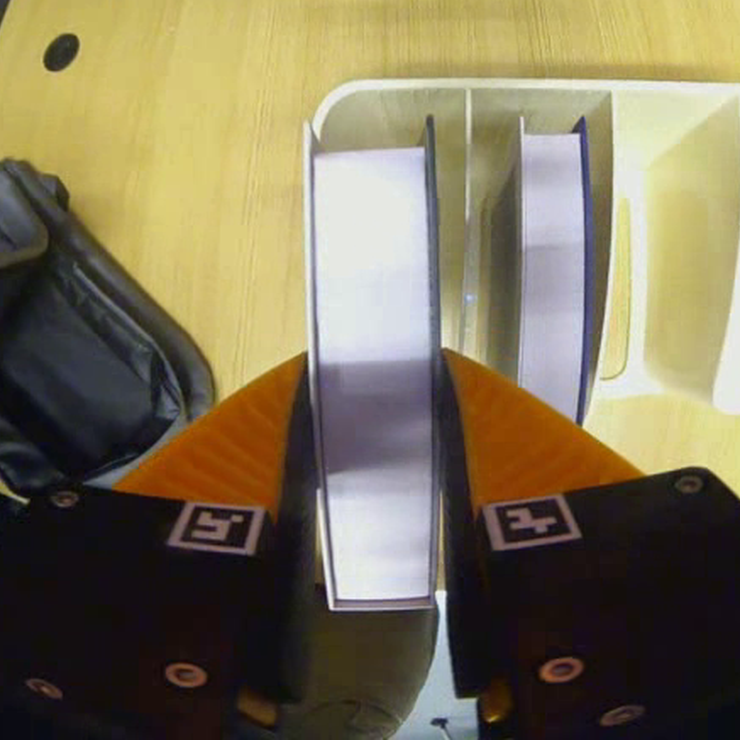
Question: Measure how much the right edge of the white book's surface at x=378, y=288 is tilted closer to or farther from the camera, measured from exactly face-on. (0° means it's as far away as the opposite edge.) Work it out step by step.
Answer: Normal (right, down, forward): [-0.04, 0.14, -0.99]
Result: Closer by 1 degree

